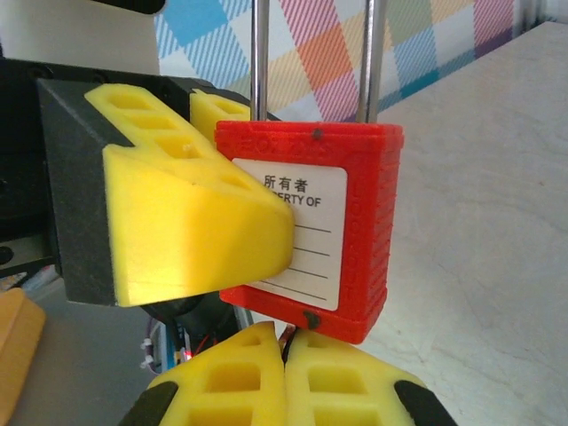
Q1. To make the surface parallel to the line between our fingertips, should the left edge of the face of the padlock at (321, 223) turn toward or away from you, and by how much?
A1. Turn it toward me by 28 degrees

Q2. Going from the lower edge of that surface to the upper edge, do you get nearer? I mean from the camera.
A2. Yes

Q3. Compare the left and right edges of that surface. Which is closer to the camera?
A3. The right edge

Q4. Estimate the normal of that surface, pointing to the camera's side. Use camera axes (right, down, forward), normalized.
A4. [-0.47, 0.21, -0.85]

